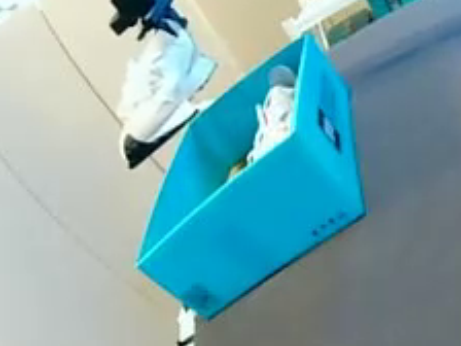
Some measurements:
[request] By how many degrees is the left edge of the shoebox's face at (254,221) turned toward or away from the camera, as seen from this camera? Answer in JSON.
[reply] {"direction": "away", "degrees": 4}
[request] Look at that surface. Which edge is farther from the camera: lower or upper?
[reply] Lower
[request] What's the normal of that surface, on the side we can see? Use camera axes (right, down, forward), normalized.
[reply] x=-0.11, y=0.57, z=-0.81
